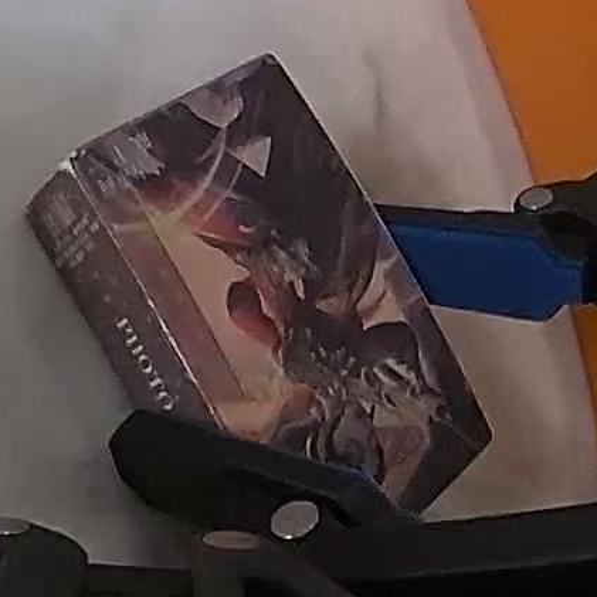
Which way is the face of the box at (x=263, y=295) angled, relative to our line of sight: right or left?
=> right
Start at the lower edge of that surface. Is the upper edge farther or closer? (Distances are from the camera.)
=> farther
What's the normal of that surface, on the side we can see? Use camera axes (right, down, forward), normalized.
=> (0.52, -0.35, -0.78)
